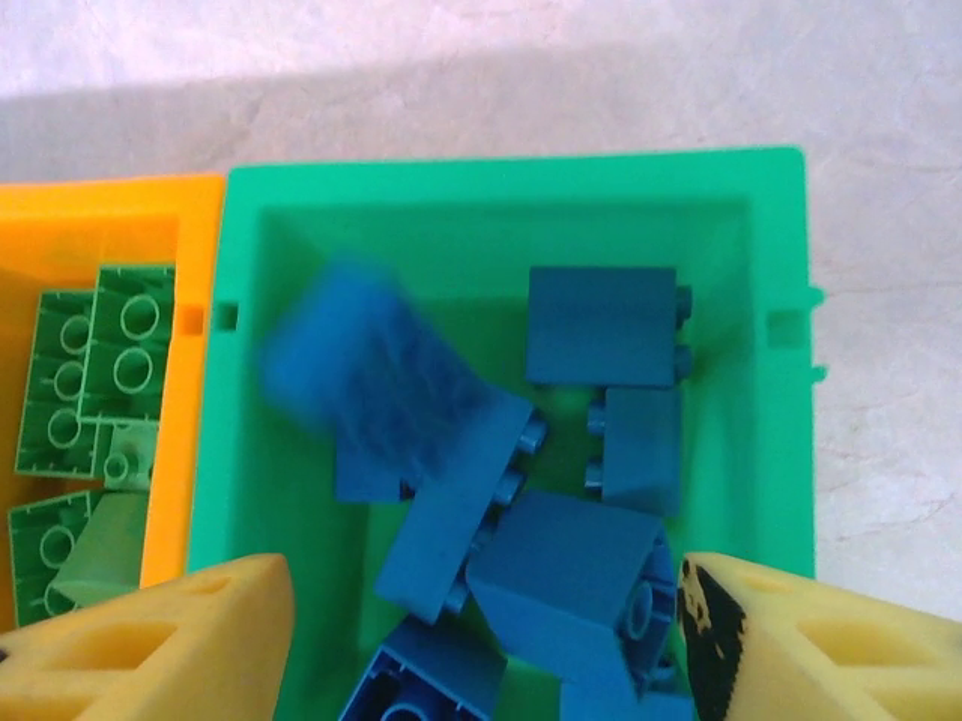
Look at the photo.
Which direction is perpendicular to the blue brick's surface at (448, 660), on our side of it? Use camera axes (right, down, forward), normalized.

[0.45, -0.89, -0.08]

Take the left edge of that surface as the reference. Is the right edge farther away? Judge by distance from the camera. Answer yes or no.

yes

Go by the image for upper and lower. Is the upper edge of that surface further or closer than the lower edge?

further

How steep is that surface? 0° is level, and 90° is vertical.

84°

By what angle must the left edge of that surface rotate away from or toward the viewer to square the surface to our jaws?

turn it 27° away from the viewer

